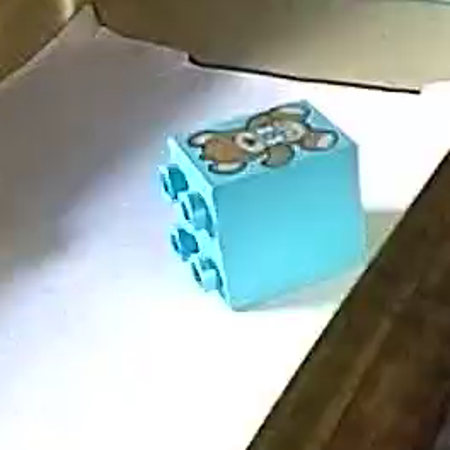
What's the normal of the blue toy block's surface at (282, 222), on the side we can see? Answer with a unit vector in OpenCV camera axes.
x=0.33, y=0.33, z=-0.89
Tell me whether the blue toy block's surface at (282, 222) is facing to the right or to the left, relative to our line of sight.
Right
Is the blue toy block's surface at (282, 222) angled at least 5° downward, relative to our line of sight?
Yep
